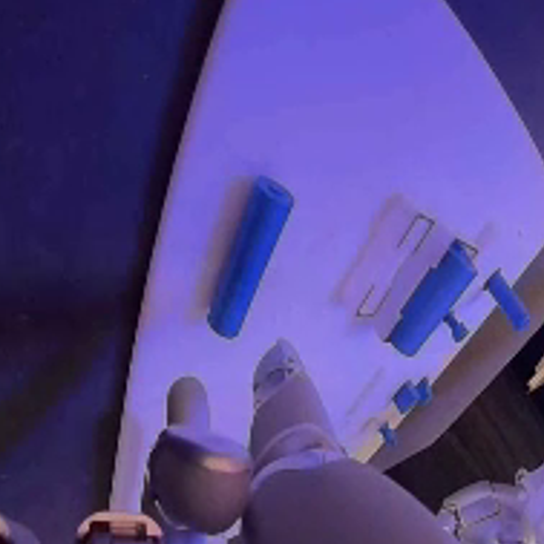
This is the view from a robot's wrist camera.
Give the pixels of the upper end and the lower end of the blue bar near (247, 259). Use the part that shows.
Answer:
(276, 182) and (220, 335)
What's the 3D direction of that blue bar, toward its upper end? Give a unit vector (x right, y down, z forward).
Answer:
x=0.41, y=-0.81, z=-0.42
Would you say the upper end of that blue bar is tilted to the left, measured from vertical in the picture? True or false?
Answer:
False
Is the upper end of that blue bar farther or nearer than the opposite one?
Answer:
Nearer
